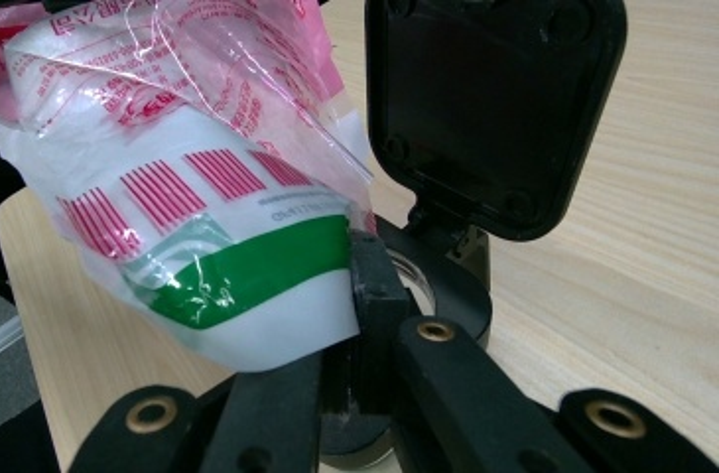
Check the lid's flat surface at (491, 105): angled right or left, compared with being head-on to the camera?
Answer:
Left
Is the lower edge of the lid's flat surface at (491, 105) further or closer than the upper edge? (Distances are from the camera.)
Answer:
Further
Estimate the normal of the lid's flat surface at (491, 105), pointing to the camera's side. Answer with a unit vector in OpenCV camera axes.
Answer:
[-0.75, 0.47, -0.46]
